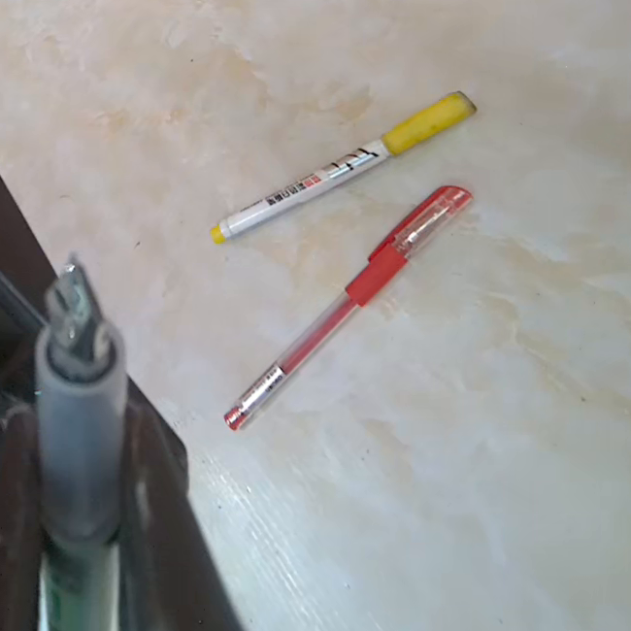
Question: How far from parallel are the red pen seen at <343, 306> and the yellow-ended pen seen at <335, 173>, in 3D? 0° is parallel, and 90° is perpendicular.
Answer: 21°

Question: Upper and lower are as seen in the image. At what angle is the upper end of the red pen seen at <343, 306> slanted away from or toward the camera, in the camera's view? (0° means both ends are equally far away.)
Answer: 10° toward

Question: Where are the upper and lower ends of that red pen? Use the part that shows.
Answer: <460, 184> and <228, 425>

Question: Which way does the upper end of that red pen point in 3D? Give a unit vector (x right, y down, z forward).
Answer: (0.70, -0.69, -0.20)

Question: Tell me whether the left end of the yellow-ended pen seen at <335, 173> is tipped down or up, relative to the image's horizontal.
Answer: Down

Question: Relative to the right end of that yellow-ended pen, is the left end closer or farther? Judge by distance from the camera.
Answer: Farther

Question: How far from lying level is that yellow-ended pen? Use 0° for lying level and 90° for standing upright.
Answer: 0°

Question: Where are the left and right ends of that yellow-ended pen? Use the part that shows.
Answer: <212, 237> and <472, 101>

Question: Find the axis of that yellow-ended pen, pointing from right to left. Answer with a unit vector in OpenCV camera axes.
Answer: (-0.87, 0.39, 0.30)

